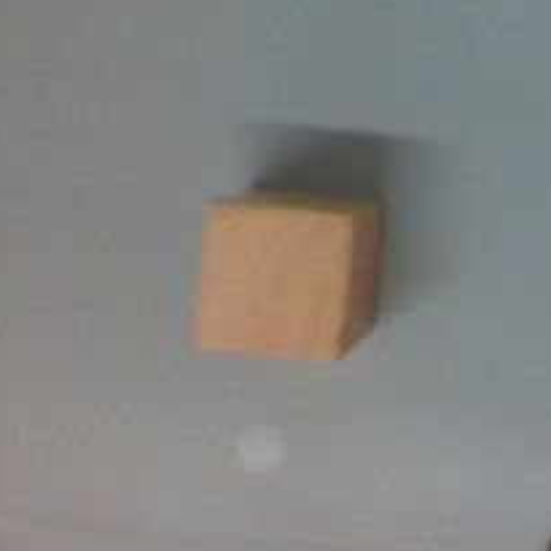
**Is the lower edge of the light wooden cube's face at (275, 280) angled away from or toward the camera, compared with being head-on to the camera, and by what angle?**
Away from the camera by 8 degrees

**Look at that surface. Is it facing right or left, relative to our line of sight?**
Left

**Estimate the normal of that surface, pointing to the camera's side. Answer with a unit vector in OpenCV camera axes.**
x=-0.27, y=0.14, z=-0.95

